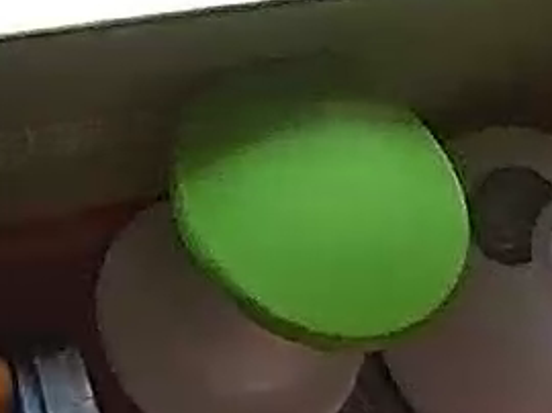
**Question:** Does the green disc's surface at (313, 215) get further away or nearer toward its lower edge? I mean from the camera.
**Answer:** nearer

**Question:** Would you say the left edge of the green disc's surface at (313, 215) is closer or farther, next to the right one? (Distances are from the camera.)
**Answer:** closer

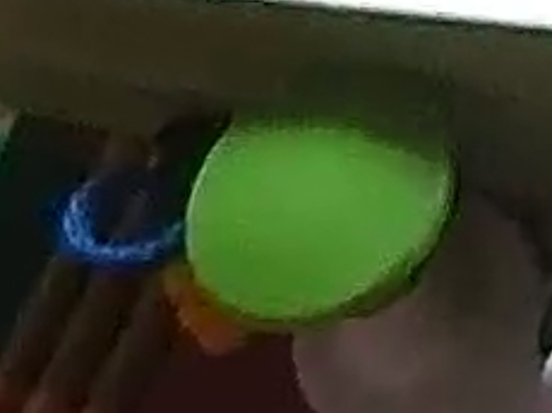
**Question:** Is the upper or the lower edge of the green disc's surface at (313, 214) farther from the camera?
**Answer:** upper

